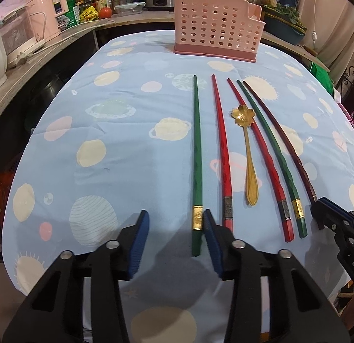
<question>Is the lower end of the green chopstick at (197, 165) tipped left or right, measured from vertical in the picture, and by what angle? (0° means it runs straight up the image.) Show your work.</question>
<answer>Ends: lower (195, 256); upper (194, 75)
Result: 0°</answer>
